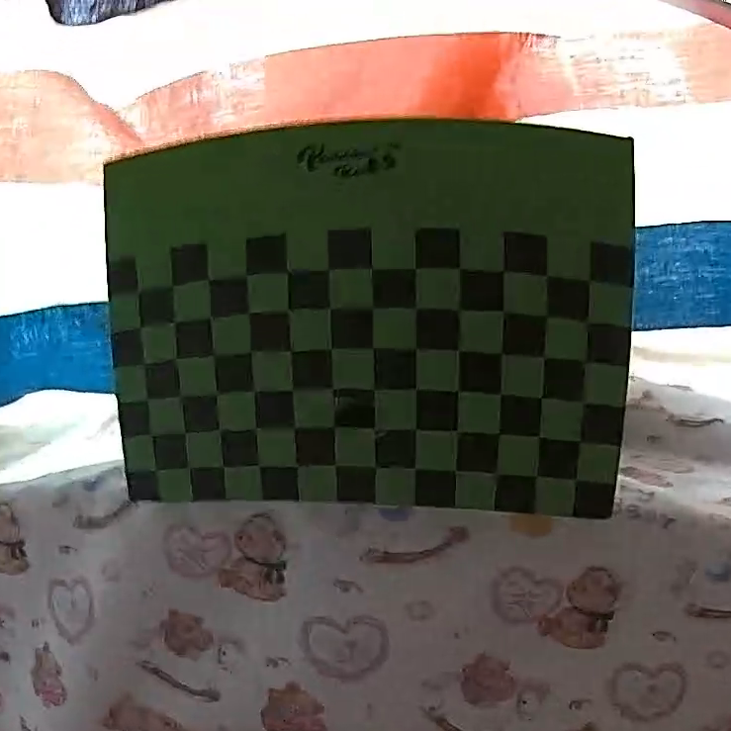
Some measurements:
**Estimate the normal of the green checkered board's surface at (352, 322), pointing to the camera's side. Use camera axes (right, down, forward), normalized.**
(-0.14, 0.09, -0.99)

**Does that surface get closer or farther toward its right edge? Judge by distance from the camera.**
closer

